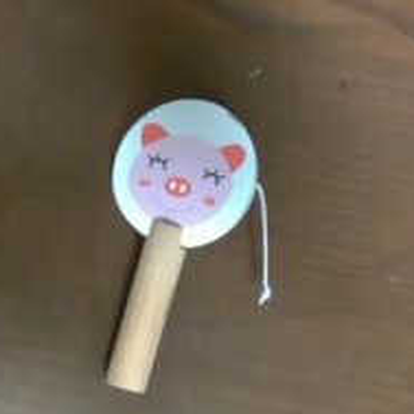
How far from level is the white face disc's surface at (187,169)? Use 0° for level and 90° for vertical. 19°.
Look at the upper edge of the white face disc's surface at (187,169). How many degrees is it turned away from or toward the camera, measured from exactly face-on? Away by 17°.
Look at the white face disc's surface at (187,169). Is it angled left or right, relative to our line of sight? Left.
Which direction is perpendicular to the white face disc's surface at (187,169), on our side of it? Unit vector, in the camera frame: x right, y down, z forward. [-0.12, -0.25, -0.96]
